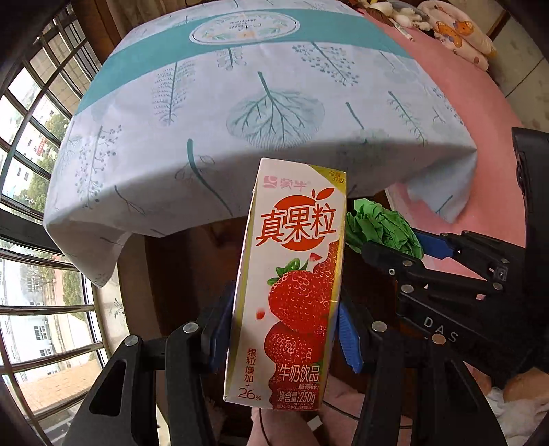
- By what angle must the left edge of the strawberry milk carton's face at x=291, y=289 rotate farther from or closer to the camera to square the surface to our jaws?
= turn it 4° farther from the camera
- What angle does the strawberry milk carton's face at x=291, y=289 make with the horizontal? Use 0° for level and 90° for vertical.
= 2°
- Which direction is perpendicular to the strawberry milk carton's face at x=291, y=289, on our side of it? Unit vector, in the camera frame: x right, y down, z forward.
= (0.04, -0.28, -0.96)
